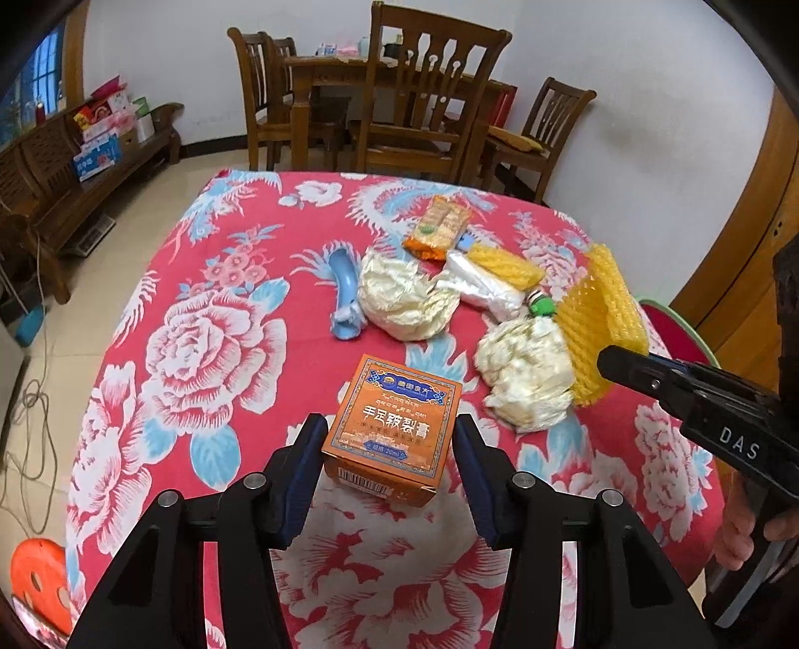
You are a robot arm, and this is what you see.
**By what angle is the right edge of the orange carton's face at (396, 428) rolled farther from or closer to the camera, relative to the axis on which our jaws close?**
farther from the camera by 6°

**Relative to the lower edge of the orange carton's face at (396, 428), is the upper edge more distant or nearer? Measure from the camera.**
more distant

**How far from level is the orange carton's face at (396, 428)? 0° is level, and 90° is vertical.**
4°

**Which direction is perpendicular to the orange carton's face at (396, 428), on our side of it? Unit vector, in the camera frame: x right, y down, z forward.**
[0.13, -0.70, -0.71]

